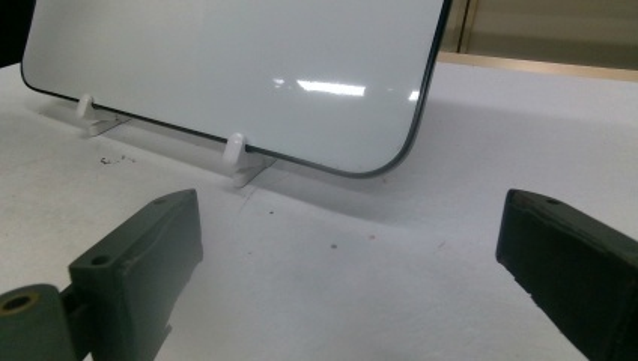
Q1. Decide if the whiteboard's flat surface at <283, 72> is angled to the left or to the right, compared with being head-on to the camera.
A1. left

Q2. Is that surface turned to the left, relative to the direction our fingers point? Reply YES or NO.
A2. YES

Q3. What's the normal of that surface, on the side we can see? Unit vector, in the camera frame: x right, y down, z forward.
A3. [-0.39, -0.06, -0.92]

